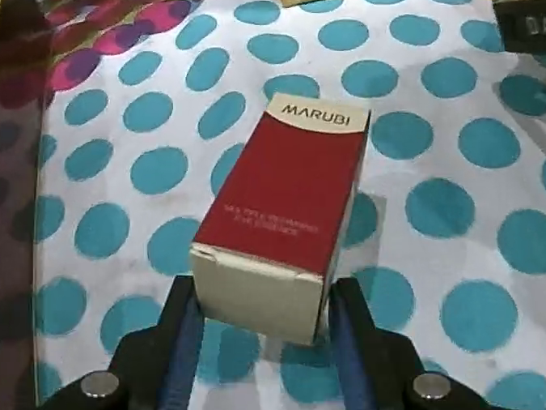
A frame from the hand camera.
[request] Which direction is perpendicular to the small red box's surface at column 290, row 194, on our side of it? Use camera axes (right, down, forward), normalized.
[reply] (0.10, -0.59, -0.80)
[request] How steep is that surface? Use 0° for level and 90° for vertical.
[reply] 16 degrees.
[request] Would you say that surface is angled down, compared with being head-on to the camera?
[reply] No.
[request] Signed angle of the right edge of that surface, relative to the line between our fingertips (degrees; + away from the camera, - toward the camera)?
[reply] 4
